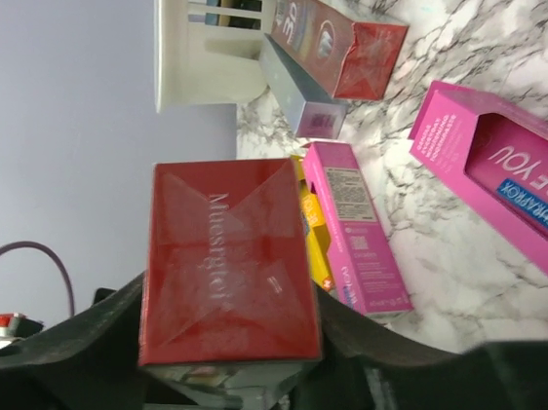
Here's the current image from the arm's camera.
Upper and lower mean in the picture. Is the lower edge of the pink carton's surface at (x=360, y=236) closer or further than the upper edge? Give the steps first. Normal (right, down, forward): [0.25, -0.58, -0.78]
Result: closer
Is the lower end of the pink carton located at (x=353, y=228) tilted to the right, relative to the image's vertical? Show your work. Ends: lower (x=382, y=322); upper (x=324, y=138)
Result: yep
